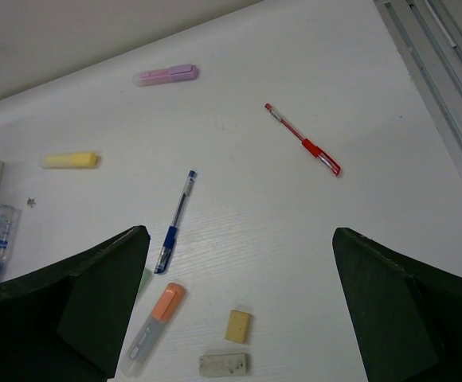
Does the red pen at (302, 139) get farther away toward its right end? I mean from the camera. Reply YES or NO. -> NO
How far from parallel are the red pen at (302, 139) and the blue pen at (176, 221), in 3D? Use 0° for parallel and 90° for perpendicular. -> 51 degrees
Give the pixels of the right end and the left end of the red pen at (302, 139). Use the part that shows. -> (340, 173) and (265, 105)
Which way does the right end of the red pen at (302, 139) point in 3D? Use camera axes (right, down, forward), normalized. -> (0.55, 0.67, -0.50)
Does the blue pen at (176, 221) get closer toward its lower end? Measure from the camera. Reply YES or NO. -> YES
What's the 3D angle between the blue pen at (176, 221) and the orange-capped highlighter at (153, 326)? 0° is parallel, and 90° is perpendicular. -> 24 degrees
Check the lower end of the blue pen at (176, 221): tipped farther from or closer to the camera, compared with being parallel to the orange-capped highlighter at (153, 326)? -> closer
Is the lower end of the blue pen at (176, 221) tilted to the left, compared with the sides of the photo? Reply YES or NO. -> YES
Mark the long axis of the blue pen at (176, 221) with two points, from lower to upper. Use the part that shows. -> (158, 274) and (193, 170)
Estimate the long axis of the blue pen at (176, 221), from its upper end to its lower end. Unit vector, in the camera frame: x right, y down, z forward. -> (-0.26, 0.91, -0.31)
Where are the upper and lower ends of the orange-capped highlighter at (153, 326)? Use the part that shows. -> (178, 284) and (126, 375)
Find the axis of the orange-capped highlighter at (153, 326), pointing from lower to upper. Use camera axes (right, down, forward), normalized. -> (0.50, -0.87, -0.03)
